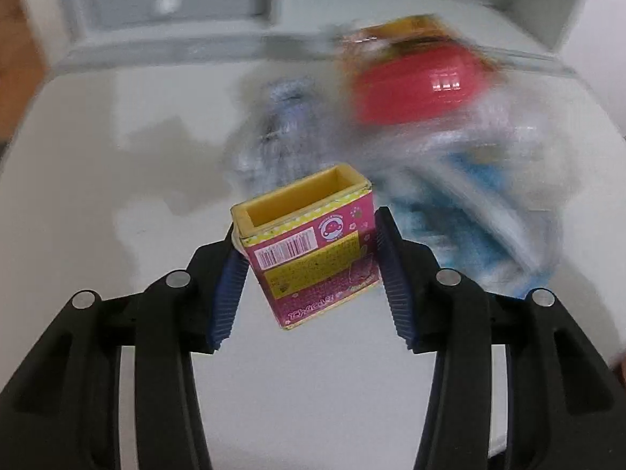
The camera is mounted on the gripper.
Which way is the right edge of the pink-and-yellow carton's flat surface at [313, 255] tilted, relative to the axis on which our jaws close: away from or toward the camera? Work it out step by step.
Normal (right, down, forward): x=0.40, y=0.53, z=-0.75
Line between the fingertips: x=1.00, y=0.00, z=0.02
Result: Away from the camera.
